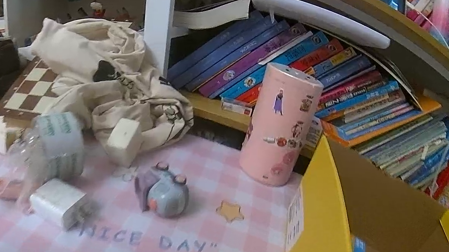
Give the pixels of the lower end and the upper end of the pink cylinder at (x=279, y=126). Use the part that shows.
(x=258, y=182) and (x=297, y=69)

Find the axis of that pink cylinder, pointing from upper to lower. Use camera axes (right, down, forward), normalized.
[-0.25, 0.89, 0.38]

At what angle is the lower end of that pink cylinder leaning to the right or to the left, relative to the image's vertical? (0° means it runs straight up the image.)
to the left by 19 degrees

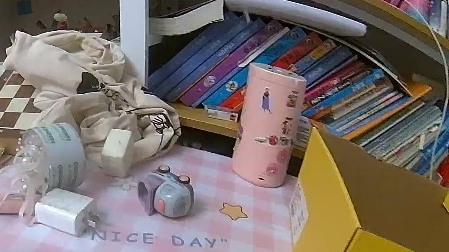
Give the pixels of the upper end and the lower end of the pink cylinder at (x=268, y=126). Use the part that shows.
(x=277, y=67) and (x=256, y=184)

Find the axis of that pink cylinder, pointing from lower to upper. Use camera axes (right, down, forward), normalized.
[0.17, -0.94, -0.29]

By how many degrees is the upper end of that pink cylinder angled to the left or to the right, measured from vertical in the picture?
to the right by 10 degrees

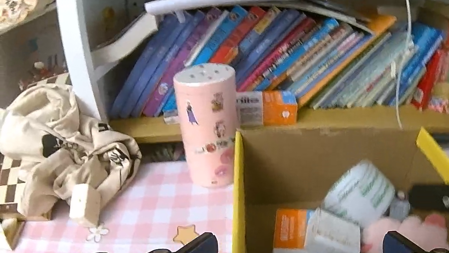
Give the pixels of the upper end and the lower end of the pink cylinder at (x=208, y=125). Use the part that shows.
(x=206, y=63) and (x=213, y=187)

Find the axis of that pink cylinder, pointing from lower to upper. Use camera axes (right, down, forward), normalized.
[-0.03, -0.90, -0.45]

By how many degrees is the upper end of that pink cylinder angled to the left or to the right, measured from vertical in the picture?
to the left by 3 degrees

